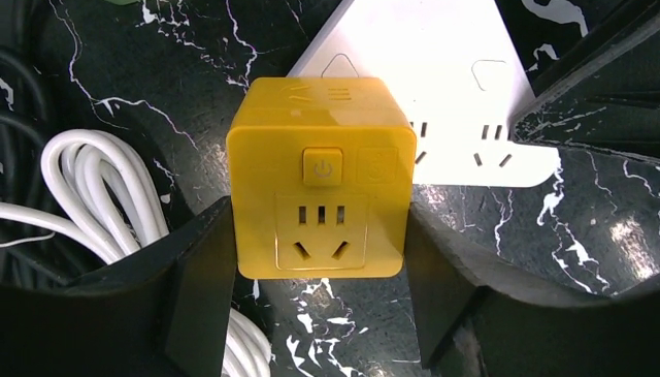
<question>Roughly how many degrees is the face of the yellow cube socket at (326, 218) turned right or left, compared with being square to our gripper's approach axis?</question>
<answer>right by 2 degrees</answer>
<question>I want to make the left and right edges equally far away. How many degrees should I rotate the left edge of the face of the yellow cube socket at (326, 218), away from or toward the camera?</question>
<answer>turn it away from the camera by 1 degree</answer>
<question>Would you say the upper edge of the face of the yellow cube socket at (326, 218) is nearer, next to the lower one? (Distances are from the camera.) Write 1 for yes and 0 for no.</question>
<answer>1</answer>
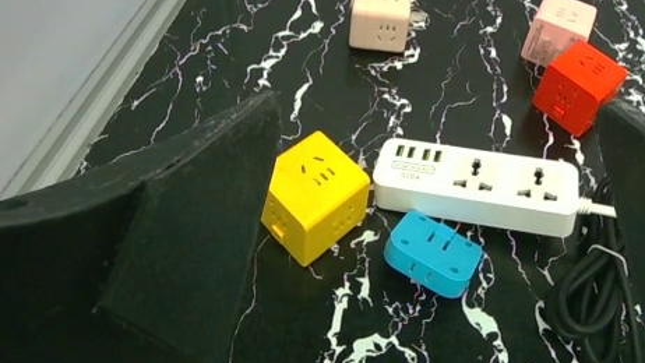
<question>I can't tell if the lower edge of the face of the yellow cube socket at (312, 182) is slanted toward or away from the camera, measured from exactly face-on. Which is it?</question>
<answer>toward the camera</answer>
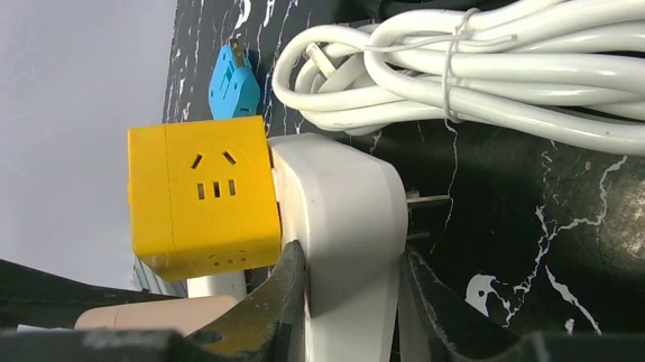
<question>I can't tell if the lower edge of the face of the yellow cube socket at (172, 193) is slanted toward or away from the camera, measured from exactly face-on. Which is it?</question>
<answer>toward the camera</answer>
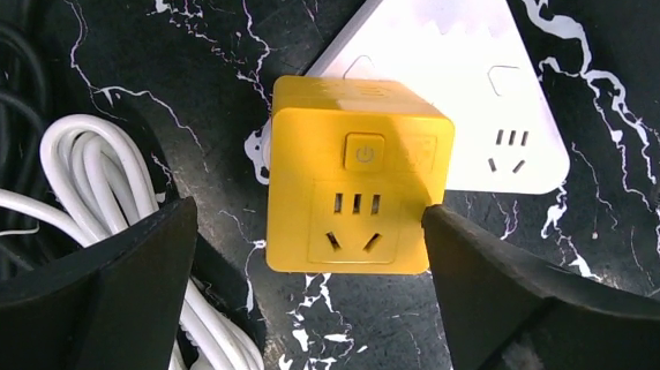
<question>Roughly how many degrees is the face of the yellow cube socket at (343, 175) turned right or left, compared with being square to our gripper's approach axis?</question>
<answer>right by 5 degrees</answer>
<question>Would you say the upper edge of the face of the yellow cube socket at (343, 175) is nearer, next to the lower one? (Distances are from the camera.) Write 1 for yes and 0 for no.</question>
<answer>1</answer>
